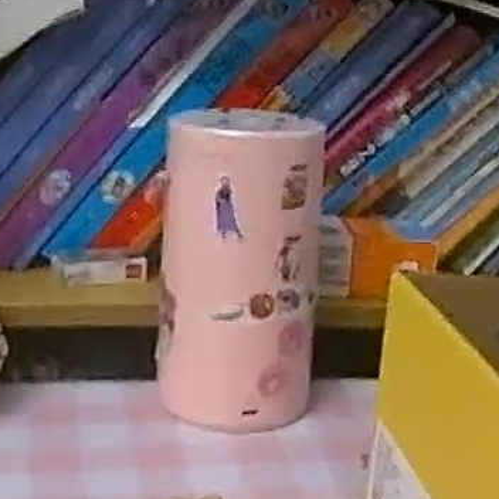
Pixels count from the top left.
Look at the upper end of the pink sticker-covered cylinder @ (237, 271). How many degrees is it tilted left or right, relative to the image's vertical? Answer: 3 deg right.
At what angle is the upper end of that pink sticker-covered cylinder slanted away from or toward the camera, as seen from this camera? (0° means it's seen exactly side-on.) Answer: 16 deg toward the camera.
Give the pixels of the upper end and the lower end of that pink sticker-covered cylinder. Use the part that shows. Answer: (245, 111) and (230, 431)
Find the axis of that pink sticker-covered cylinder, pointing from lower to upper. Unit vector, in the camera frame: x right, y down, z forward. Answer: [0.05, -0.97, -0.25]
